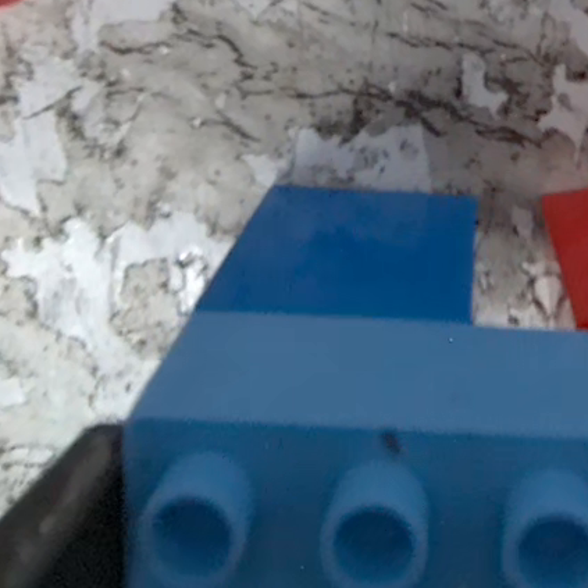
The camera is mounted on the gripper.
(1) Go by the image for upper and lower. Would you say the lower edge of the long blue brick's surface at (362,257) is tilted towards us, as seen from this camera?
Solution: Yes.
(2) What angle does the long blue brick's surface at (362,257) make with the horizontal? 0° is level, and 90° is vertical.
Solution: 89°.
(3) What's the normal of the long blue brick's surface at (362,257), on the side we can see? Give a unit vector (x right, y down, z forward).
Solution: x=0.03, y=-0.91, z=-0.41
